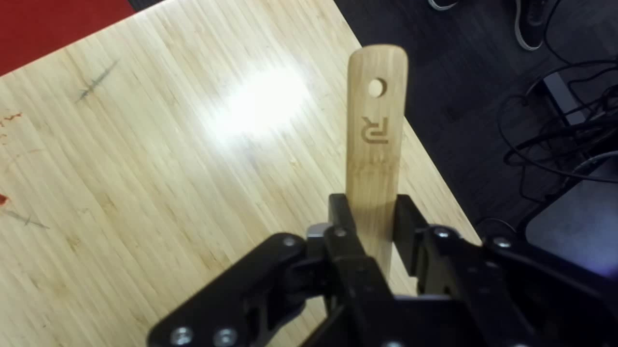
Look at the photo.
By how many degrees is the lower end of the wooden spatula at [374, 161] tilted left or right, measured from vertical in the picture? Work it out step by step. Ends: lower [372, 274]; upper [376, 45]
Result: 1° left
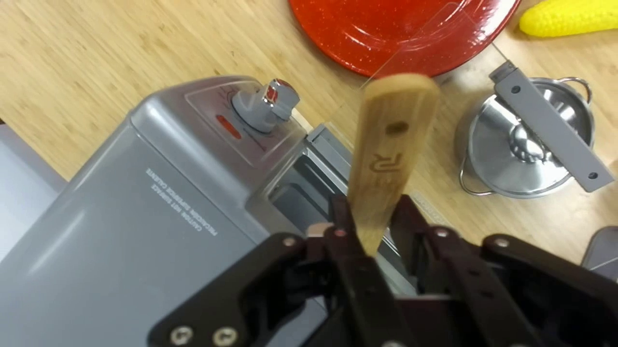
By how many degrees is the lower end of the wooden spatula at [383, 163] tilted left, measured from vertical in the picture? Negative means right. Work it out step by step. Ends: lower [358, 250]; upper [410, 72]
Result: 16
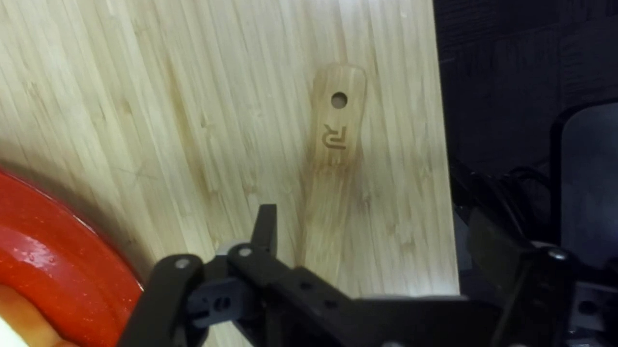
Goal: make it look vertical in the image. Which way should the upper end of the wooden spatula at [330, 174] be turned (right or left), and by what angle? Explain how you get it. Ends: upper [341, 64]; lower [319, 282]
Result: Turn it 6° left
